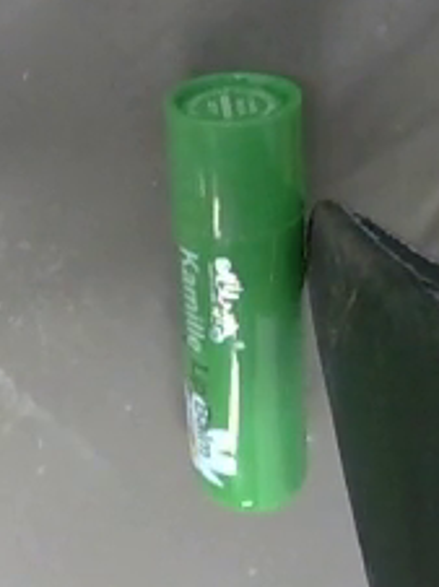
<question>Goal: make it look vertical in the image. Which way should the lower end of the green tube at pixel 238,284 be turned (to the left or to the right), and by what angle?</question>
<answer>Turn it 3 degrees to the left.</answer>
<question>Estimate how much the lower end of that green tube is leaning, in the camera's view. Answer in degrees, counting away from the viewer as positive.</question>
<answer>32</answer>
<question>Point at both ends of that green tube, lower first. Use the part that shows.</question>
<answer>249,510 and 227,73</answer>
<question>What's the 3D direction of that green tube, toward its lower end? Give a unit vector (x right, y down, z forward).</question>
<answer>(0.04, 0.86, 0.51)</answer>
